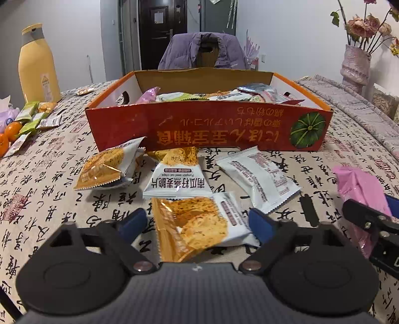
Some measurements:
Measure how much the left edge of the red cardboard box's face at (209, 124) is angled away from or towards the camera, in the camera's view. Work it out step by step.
Normal (right, down, forward): [0.05, 0.67, -0.74]
Result: 6 deg towards
